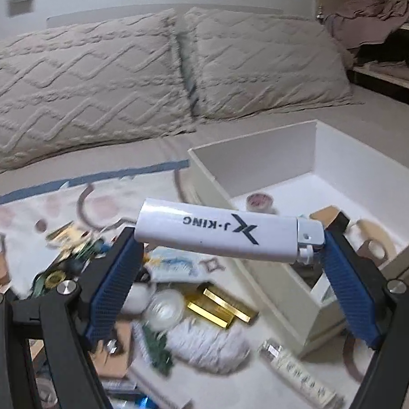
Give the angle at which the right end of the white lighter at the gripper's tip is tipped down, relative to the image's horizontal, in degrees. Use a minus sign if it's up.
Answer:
9
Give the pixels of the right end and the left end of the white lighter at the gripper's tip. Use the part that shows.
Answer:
column 323, row 245 and column 136, row 217
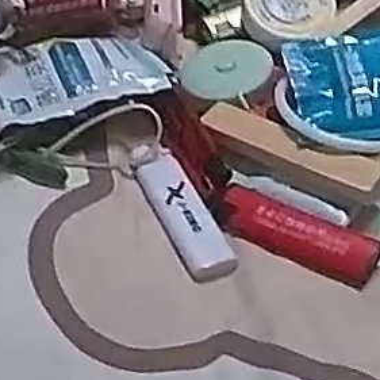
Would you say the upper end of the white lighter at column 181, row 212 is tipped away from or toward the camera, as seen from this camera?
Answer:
Away from the camera.
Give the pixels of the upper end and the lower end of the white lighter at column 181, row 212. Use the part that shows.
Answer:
column 141, row 146 and column 221, row 278
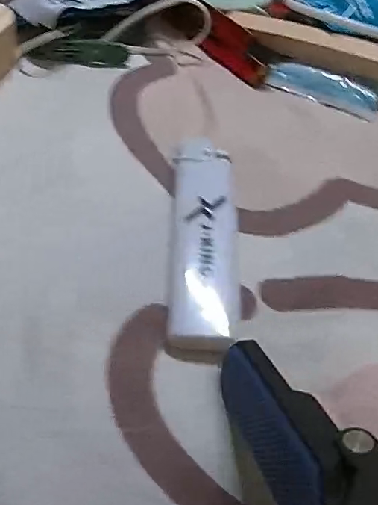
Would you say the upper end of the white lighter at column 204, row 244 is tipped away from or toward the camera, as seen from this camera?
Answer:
Away from the camera.
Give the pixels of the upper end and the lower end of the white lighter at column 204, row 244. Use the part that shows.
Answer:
column 205, row 138 and column 197, row 349
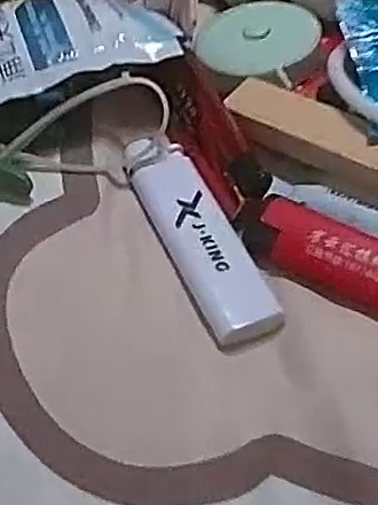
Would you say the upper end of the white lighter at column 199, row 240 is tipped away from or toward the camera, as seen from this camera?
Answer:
Away from the camera.
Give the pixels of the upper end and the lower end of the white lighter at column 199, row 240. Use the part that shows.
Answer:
column 140, row 138 and column 259, row 341
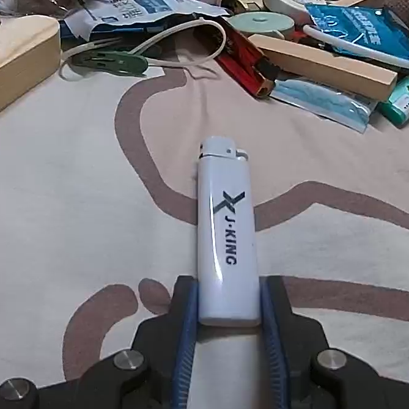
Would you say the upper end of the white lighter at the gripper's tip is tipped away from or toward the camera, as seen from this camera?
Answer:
Away from the camera.
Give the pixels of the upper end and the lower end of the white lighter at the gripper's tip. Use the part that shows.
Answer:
column 220, row 135 and column 233, row 326
